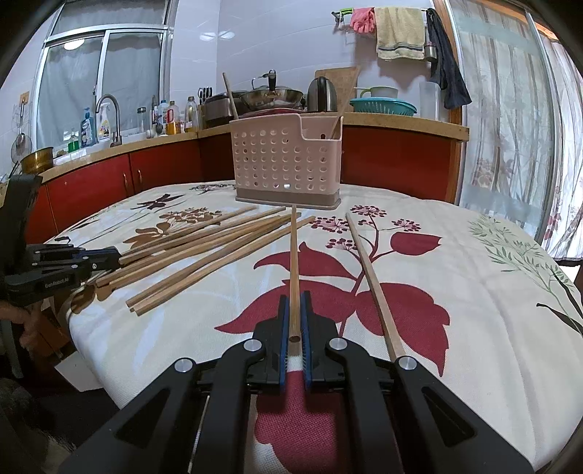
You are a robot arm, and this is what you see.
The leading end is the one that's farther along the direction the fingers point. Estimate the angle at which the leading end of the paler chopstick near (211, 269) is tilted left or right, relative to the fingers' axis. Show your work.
Ends: right (290, 227); left (135, 311)
Axis, left to right (right, down, forward): [0.61, -0.35, 0.71]
Fingers: [0.01, -0.22, 0.98]
Result: 38 degrees right

